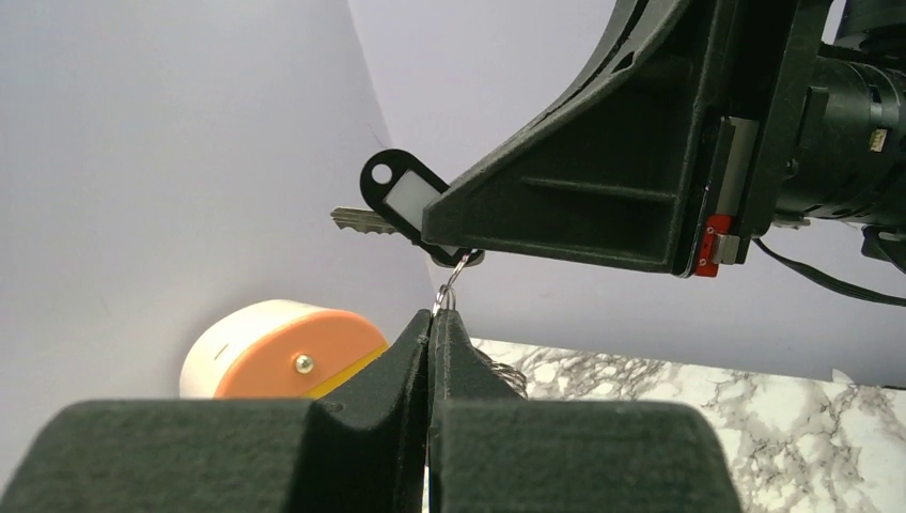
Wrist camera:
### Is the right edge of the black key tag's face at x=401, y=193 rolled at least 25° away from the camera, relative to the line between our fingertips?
no

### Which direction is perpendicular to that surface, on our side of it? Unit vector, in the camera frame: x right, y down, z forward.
(0.23, 0.12, -0.96)

